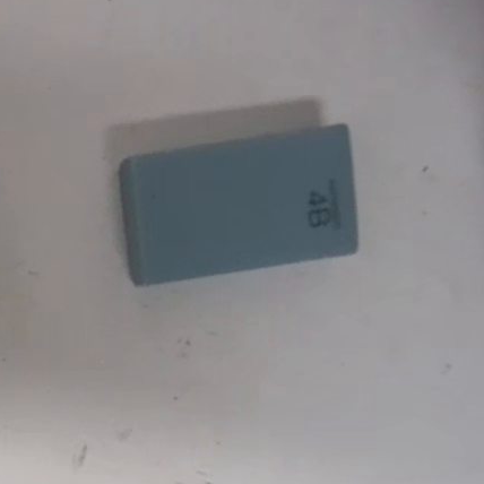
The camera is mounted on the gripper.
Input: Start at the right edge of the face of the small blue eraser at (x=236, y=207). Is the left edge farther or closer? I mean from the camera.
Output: Closer.
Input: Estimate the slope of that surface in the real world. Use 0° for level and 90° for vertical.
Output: 2 deg.
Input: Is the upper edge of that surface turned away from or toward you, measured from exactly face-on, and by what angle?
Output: 7 deg away.
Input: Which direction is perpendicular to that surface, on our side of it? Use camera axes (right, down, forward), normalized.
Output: x=0.36, y=-0.07, z=-0.93
